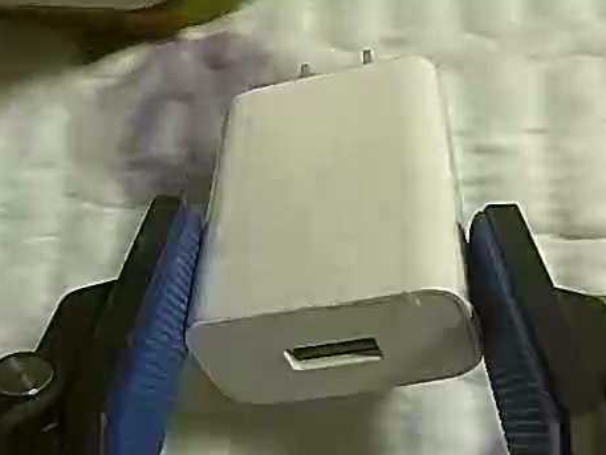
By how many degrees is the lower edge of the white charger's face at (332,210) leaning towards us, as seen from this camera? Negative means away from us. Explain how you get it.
Normal (right, down, forward): x=-0.26, y=-0.69, z=-0.68
Result: 46
